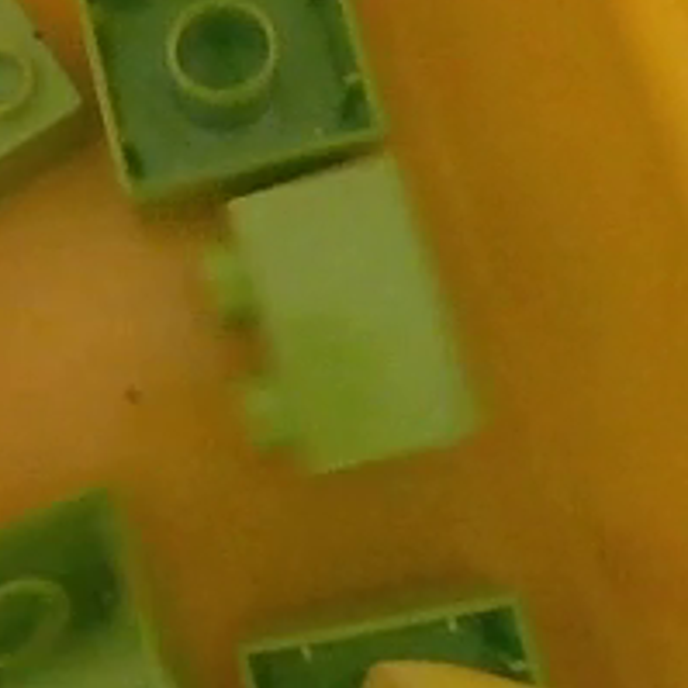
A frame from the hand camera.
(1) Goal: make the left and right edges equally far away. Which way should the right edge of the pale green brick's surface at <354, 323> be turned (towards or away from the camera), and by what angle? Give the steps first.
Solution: Normal (right, down, forward): [-0.01, 0.00, -1.00]
Result: 0 deg
